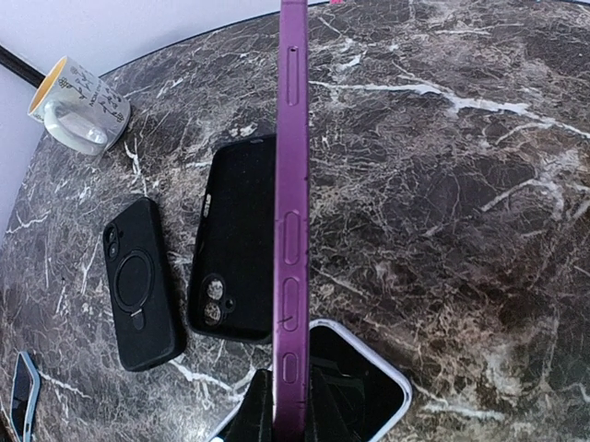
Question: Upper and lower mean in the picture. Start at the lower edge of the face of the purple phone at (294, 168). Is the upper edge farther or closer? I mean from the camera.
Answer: Farther

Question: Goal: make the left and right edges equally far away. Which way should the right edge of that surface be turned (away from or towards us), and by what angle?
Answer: Turn it 1 degree away from us

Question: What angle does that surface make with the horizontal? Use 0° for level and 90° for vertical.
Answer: 25 degrees

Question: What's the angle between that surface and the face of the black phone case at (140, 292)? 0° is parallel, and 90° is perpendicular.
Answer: 24 degrees

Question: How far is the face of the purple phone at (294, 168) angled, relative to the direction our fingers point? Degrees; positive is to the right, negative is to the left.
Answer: -2

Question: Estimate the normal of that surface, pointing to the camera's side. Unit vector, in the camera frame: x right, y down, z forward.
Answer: (-0.01, -0.16, -0.99)

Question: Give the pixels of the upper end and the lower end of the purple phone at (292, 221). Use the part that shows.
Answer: (292, 0) and (289, 441)

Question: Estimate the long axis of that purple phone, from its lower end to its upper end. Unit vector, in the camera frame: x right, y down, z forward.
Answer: (0.01, -0.99, 0.15)

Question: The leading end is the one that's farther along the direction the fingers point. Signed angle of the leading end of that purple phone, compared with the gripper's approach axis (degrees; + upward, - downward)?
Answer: 56

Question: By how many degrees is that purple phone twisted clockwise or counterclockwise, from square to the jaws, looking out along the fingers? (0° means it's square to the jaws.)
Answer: 1 degree clockwise

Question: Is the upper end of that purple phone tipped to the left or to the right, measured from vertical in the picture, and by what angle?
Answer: 0 degrees

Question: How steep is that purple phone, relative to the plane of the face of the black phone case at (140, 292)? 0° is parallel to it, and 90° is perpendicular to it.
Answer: 10 degrees

